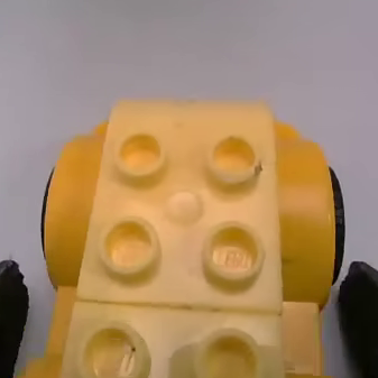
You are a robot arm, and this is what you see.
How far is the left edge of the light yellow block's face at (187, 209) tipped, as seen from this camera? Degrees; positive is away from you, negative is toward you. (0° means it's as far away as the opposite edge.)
1
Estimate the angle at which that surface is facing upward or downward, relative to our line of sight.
22° up
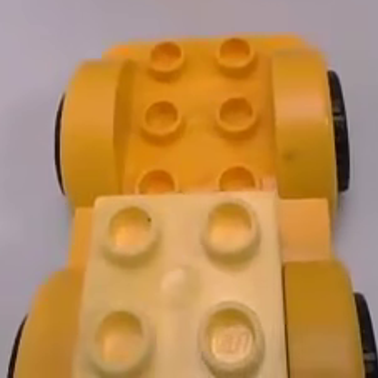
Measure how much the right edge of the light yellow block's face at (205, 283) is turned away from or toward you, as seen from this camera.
1° toward
